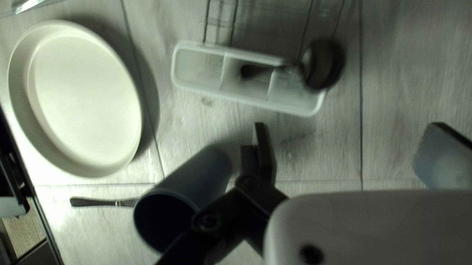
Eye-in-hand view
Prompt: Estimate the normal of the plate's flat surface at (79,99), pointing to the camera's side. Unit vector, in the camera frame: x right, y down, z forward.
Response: x=-0.24, y=0.33, z=-0.91

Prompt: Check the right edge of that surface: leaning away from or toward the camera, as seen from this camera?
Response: toward

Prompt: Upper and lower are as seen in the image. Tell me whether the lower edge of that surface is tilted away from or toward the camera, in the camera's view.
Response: away

